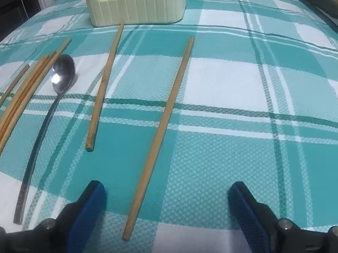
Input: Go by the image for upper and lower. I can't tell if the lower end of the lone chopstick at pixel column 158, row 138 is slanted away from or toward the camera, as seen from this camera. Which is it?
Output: Toward the camera
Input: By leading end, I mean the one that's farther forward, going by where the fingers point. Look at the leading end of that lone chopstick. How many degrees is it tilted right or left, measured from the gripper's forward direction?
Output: 18° right
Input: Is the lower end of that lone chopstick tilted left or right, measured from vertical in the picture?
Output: Left
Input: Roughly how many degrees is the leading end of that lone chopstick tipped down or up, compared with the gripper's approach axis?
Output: 38° up
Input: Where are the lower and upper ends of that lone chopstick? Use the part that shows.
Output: column 124, row 240 and column 193, row 36
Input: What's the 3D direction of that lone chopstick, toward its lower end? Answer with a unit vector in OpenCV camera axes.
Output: [-0.24, 0.76, -0.60]
